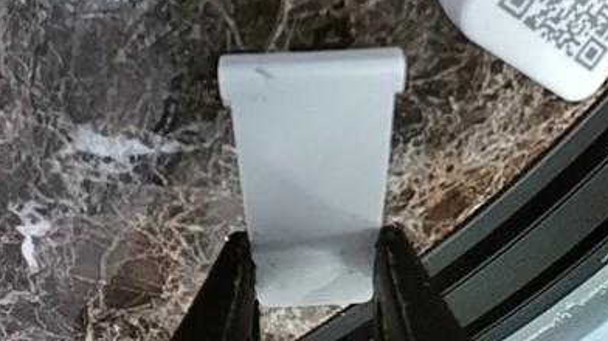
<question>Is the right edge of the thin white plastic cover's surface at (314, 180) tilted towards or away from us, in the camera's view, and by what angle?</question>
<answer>3° away</answer>
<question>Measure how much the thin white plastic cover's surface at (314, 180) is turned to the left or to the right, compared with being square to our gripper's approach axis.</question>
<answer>2° right</answer>
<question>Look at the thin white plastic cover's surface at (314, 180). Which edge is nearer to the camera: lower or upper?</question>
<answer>upper</answer>
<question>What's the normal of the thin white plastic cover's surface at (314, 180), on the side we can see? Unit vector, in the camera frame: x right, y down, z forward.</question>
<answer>x=0.02, y=0.68, z=-0.73</answer>
